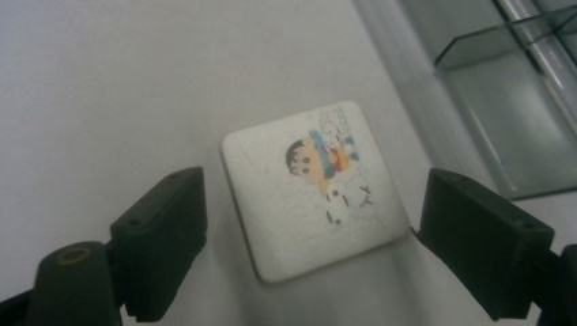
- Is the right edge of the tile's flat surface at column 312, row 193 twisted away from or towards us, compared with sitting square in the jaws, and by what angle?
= towards us by 1°
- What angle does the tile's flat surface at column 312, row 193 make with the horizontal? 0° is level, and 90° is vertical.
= 5°
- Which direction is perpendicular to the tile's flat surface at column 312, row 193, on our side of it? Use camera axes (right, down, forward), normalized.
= x=-0.02, y=-0.21, z=-0.98
